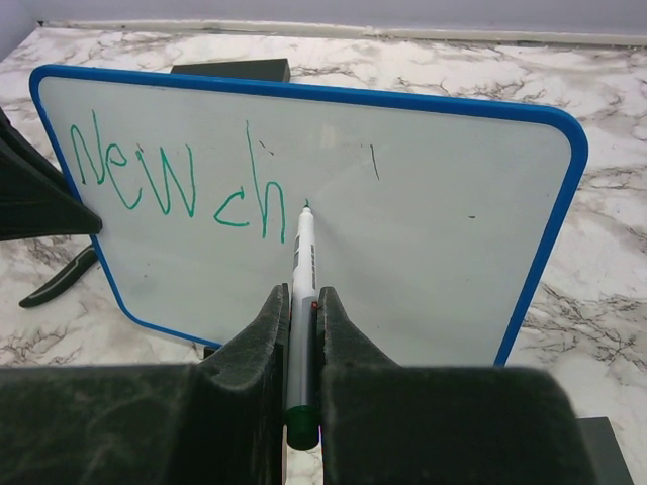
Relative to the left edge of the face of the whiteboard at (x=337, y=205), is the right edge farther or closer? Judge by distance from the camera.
Closer
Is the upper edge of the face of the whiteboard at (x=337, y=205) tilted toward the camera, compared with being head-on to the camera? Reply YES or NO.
YES
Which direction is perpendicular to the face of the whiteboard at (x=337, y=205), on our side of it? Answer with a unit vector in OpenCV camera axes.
[-0.29, 0.55, -0.78]
